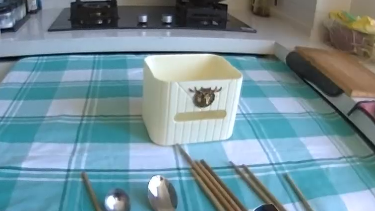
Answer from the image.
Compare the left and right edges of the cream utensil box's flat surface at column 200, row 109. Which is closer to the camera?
left
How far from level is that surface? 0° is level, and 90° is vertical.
89 deg
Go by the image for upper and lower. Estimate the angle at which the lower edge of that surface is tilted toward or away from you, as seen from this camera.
32 deg away
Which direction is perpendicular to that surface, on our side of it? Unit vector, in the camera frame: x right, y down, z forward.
[0.30, 0.48, -0.82]
